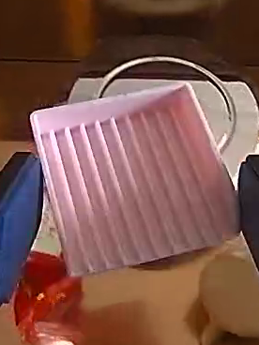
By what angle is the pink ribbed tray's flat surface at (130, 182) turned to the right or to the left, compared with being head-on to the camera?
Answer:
To the left by 4 degrees
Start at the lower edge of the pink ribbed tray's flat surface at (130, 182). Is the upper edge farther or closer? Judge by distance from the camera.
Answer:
Farther
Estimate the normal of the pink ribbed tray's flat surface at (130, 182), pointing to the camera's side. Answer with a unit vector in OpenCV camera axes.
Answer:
(-0.06, -0.41, -0.91)
